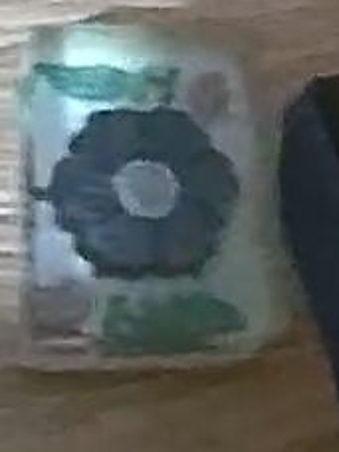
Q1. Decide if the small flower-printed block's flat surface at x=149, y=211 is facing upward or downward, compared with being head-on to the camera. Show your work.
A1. Normal (right, down, forward): (0.25, -0.25, -0.94)
Result: Upward

